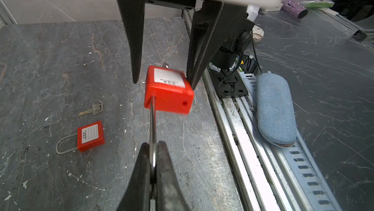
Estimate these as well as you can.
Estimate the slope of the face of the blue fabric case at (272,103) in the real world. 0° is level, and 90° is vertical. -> 13°.
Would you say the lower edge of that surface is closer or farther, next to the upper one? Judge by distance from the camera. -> Closer.
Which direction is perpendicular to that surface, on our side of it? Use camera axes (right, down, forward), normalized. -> [-0.08, -0.59, -0.81]
